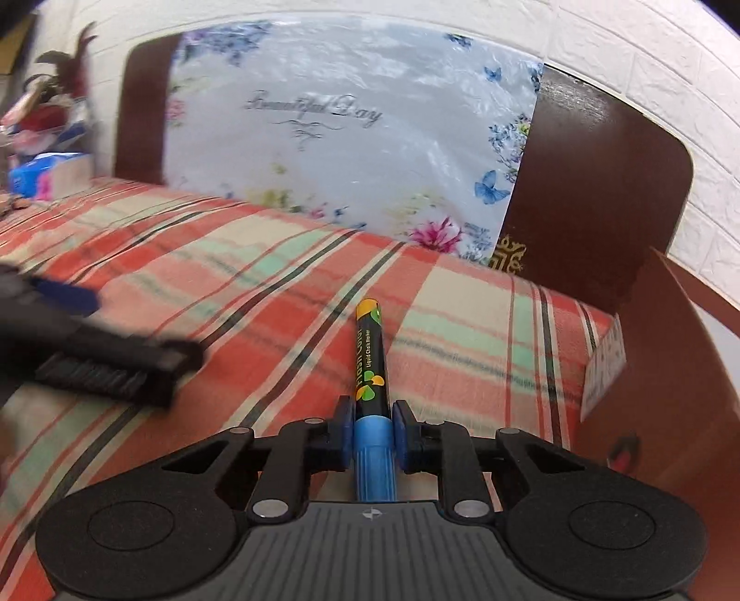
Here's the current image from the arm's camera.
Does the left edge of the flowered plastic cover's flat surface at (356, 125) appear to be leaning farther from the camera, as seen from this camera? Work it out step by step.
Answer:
Normal (right, down, forward): (-0.29, 0.41, -0.86)
Result: Yes.
